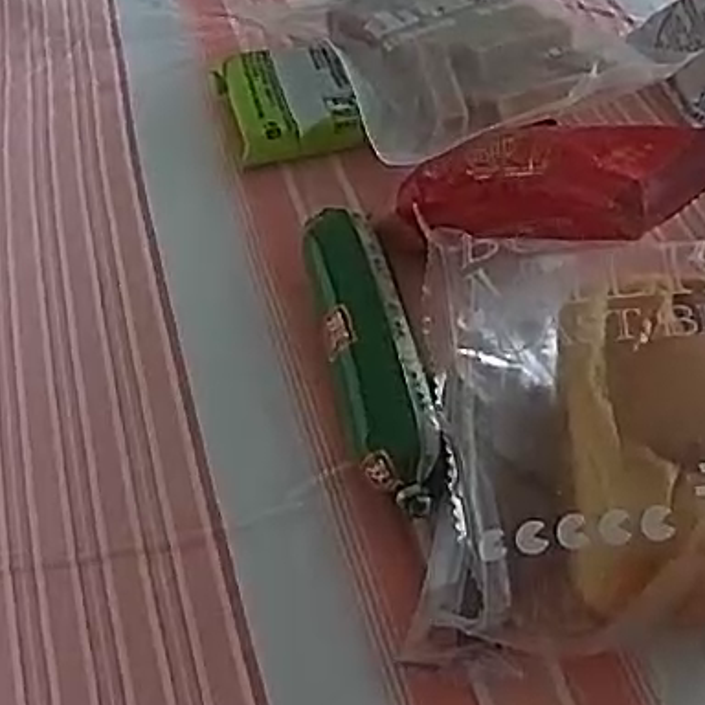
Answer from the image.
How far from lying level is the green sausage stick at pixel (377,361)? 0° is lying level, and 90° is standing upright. 2 degrees
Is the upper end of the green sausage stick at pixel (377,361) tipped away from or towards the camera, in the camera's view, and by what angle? 40 degrees away from the camera
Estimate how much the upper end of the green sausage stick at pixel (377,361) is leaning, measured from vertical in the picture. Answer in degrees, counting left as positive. 16
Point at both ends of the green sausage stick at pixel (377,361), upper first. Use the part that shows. (334,206) and (421,515)
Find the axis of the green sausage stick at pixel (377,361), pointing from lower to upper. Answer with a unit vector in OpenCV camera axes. (-0.20, -0.75, 0.64)
